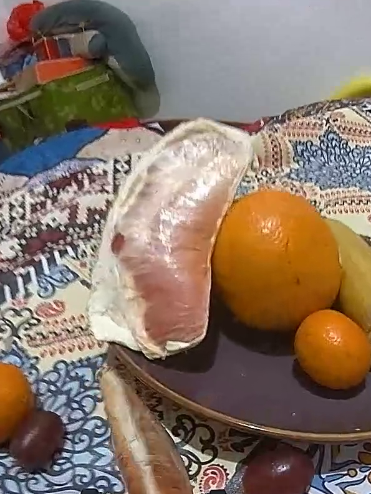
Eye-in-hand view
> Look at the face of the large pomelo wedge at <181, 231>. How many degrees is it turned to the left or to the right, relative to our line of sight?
left by 5 degrees
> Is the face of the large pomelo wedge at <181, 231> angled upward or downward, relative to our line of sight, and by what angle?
up by 23 degrees
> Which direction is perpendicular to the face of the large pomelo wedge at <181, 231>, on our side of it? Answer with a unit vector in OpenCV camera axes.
[-0.07, -0.35, -0.93]
